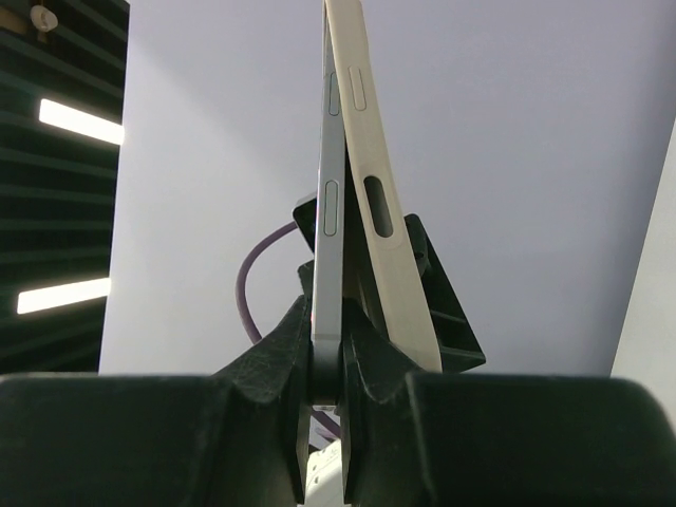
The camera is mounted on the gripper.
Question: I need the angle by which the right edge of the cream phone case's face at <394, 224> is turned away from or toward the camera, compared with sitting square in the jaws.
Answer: Away by 11 degrees

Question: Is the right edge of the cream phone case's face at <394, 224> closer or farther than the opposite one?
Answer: Farther

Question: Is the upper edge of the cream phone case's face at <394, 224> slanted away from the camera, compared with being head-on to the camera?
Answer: Yes

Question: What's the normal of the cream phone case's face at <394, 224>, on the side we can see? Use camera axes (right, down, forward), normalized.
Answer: [0.21, -0.33, -0.92]

